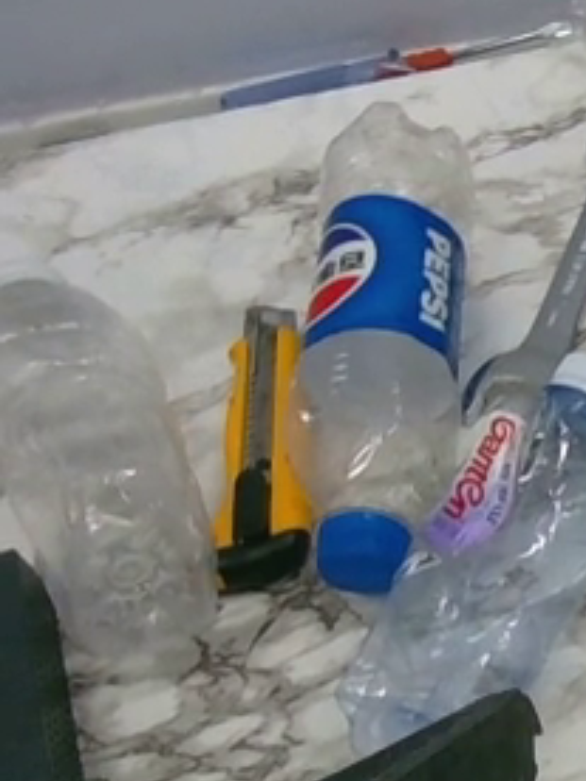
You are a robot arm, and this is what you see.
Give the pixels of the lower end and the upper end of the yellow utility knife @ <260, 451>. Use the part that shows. <257, 593> and <264, 306>
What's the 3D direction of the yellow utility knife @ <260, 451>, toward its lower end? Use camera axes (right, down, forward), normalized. (-0.03, 0.70, -0.71)
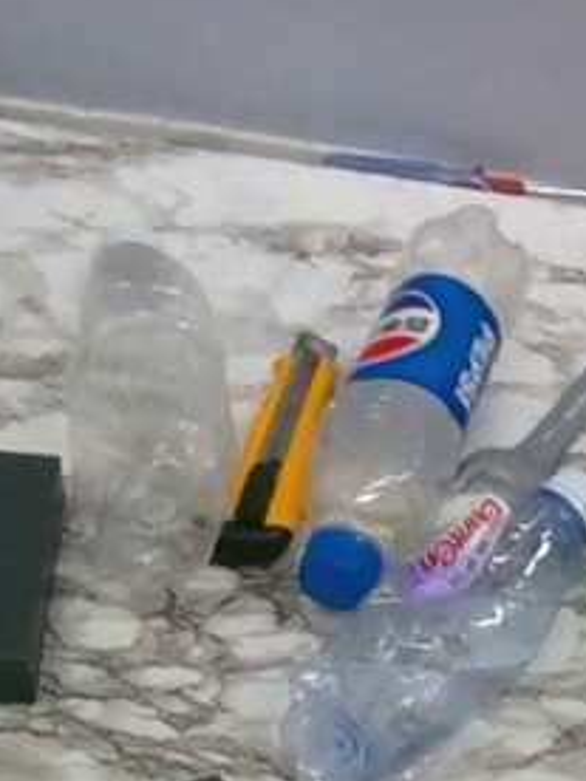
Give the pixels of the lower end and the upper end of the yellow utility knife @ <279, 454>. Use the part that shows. <244, 572> and <315, 334>
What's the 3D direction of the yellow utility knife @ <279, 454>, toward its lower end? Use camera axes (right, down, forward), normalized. (-0.21, 0.63, -0.75)
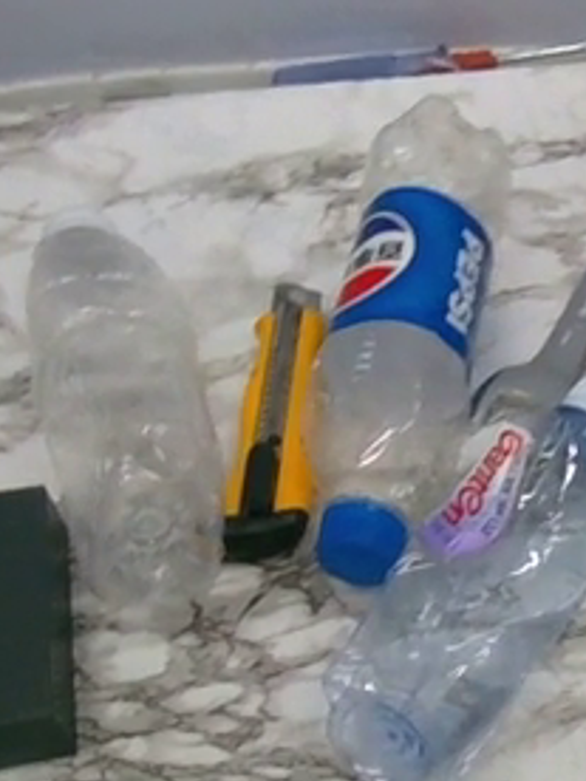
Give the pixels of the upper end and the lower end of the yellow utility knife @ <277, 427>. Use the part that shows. <292, 284> and <264, 565>
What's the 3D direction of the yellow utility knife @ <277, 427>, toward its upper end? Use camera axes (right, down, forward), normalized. (0.09, -0.69, 0.71)
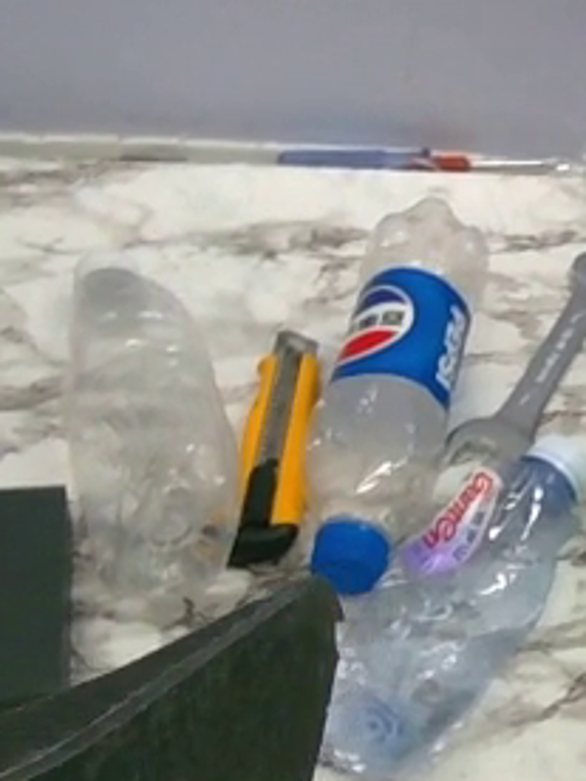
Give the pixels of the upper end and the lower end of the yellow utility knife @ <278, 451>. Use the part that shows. <295, 333> and <261, 569>
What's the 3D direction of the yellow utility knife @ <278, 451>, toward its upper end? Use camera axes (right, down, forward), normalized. (0.10, -0.68, 0.73)
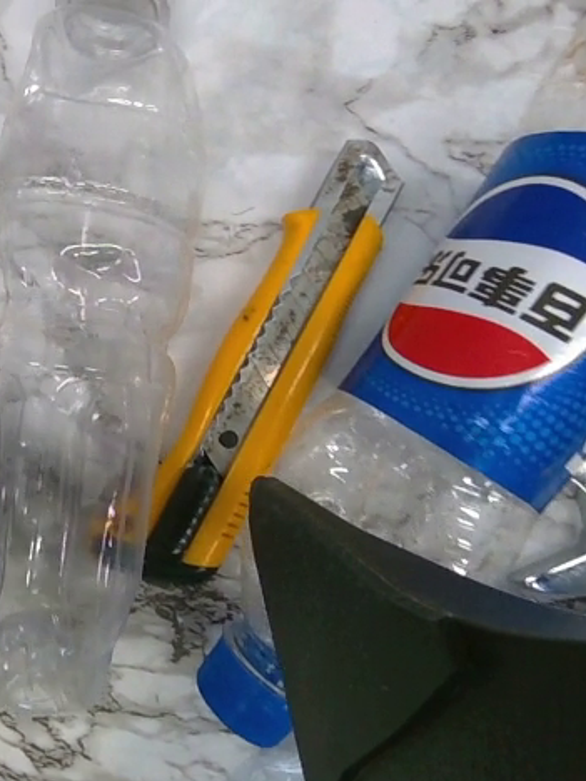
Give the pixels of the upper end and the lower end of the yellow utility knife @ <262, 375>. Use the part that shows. <372, 143> and <161, 585>
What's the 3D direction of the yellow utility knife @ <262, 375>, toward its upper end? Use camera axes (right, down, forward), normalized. (0.42, -0.91, 0.06)
